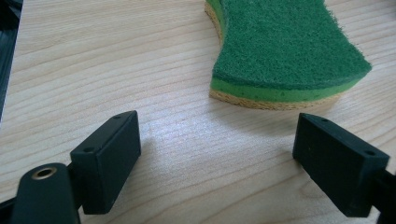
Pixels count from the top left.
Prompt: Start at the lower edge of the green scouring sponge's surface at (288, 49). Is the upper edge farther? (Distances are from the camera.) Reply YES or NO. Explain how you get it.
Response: Normal (right, down, forward): x=-0.02, y=-0.41, z=-0.91
Result: YES

